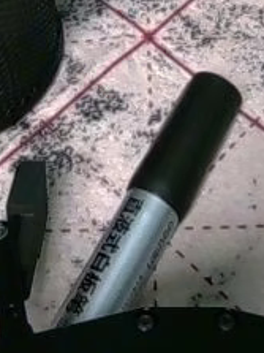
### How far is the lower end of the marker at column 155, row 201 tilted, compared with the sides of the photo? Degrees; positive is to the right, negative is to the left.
-29

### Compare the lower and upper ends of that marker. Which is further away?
Upper

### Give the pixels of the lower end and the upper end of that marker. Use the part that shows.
column 79, row 340 and column 222, row 78

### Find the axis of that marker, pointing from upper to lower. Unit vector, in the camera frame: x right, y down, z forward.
x=-0.49, y=0.80, z=-0.35

